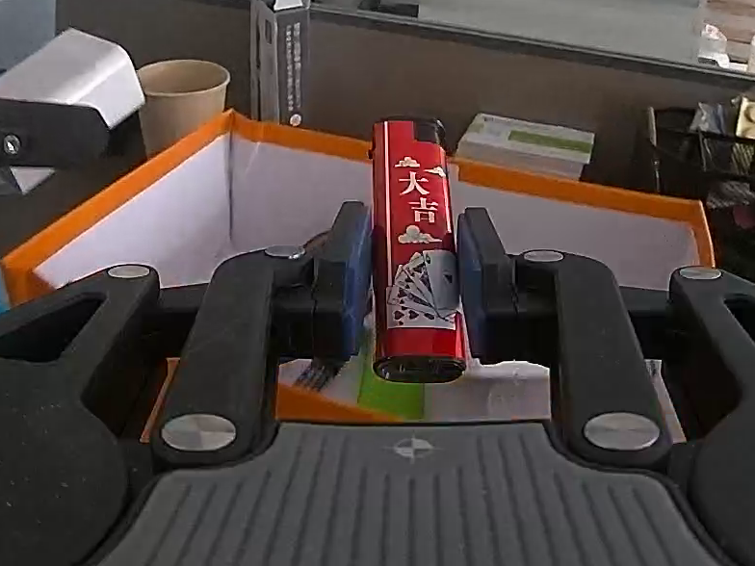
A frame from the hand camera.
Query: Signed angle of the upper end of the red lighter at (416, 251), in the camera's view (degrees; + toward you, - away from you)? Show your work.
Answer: Ends: upper (409, 118); lower (422, 383)
Axis, lower to upper (right, down, forward): x=-0.01, y=-0.90, z=0.44
Result: -30
